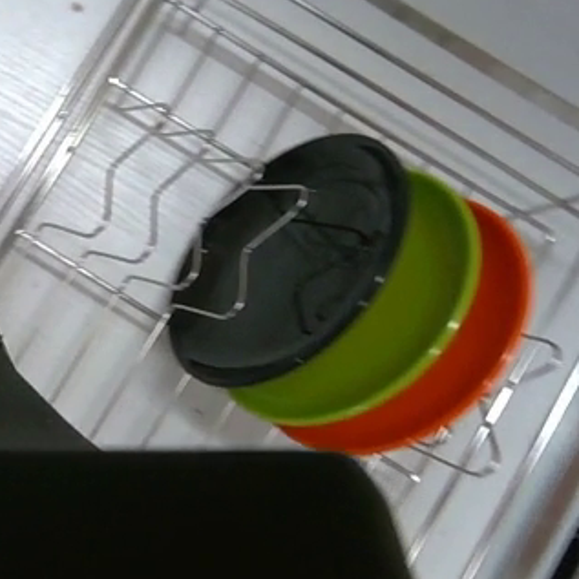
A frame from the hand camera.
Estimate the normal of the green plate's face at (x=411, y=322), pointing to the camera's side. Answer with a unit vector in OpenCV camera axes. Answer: [-0.51, -0.48, -0.72]
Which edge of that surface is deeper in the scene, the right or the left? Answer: left
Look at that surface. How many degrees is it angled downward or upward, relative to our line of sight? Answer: 29 deg up
